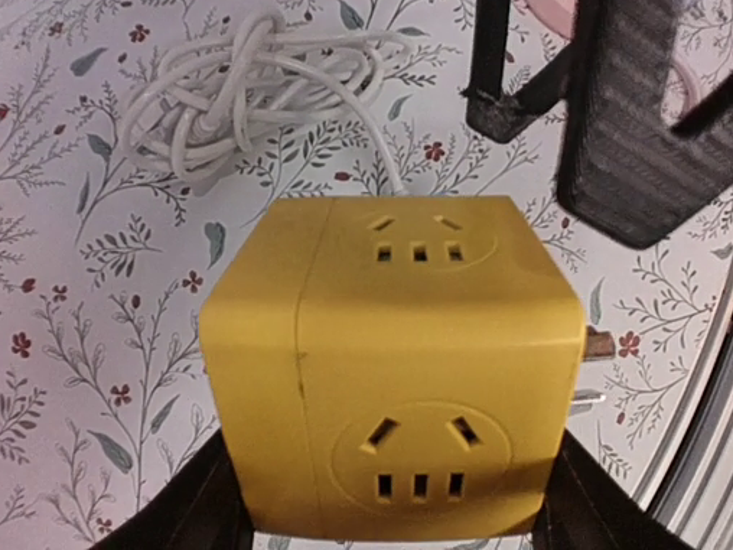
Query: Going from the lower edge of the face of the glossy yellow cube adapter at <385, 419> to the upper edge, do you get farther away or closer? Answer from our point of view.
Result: closer
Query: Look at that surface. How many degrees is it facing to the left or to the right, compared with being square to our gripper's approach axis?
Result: 1° to the right
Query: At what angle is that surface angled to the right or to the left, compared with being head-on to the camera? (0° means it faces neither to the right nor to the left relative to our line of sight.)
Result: 0°
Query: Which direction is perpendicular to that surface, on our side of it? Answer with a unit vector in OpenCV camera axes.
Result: [-0.04, 0.44, -0.90]
